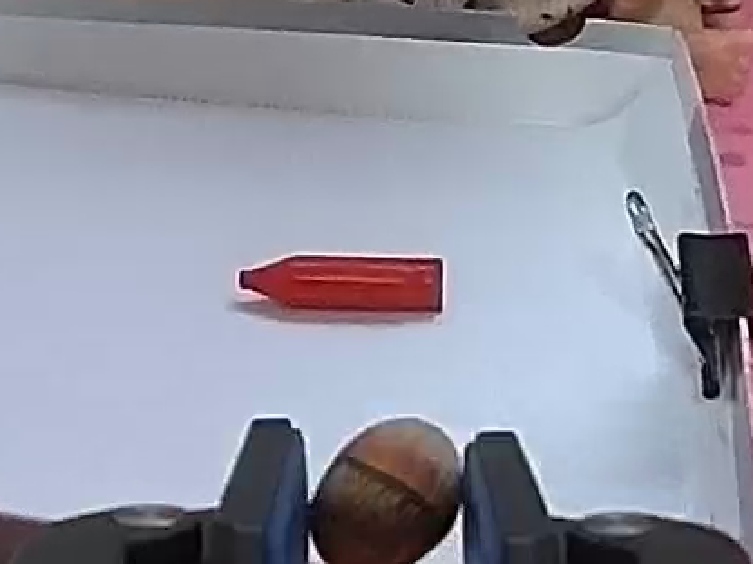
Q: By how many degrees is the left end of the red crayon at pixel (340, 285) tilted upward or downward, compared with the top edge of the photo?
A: 1 deg upward
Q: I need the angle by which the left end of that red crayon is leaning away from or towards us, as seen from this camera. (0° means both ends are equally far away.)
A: 5 deg away from us
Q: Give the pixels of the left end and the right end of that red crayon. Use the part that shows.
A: (238, 283) and (442, 286)
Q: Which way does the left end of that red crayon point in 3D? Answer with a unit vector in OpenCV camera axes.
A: [-1.00, -0.01, 0.06]
